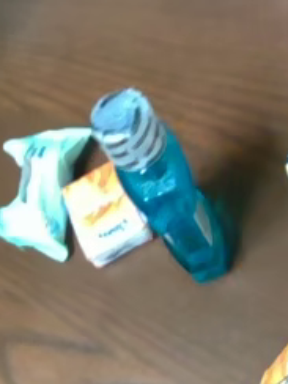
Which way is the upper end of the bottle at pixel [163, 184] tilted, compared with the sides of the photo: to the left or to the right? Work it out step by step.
Ends: upper [108, 94]; lower [218, 276]
Result: left
